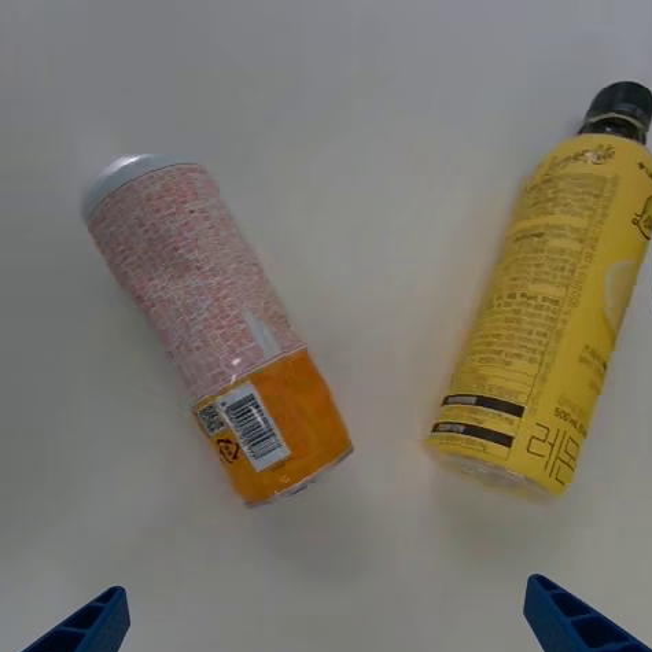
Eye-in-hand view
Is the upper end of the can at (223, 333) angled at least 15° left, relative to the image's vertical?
yes
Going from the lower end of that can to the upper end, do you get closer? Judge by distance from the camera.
no
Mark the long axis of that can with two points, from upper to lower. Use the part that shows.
(125, 155) and (307, 485)
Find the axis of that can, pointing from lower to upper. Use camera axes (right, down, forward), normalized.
x=-0.48, y=-0.88, z=0.08
